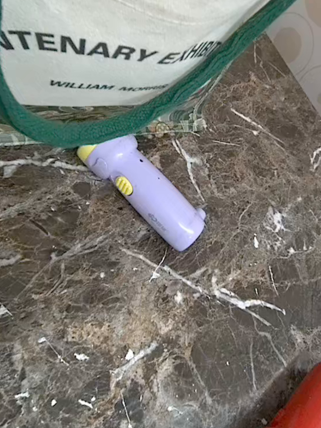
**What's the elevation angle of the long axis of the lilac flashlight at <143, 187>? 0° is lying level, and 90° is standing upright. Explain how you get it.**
Ends: upper <91, 133>; lower <195, 239>
Axis, lower to upper (right, down, forward): [-0.72, -0.68, -0.14]
Up: [0.45, -0.41, -0.79]
Result: 4 degrees

